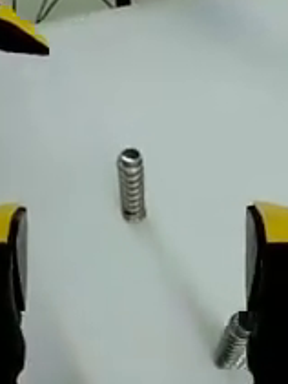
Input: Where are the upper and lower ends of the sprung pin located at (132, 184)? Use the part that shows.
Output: (129, 148) and (135, 221)
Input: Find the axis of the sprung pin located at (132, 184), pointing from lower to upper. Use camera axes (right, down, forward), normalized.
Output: (-0.04, -0.66, -0.75)
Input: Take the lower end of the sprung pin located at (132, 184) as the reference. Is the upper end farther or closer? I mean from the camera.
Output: Closer.
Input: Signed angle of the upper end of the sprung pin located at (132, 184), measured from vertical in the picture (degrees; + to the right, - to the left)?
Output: -5
